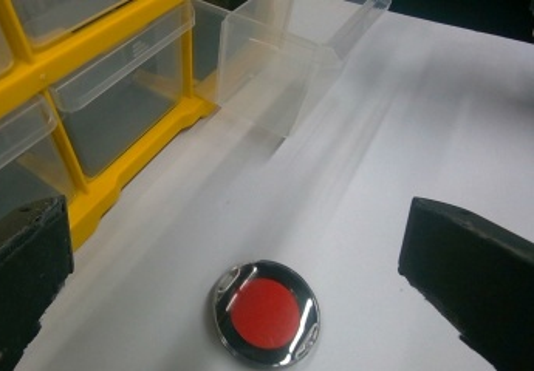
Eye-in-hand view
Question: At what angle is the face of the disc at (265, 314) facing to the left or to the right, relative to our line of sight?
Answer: To the right by 10°.

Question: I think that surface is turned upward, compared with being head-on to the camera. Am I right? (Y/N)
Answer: Y

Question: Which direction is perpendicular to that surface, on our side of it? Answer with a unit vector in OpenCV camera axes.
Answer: x=0.16, y=-0.60, z=-0.78

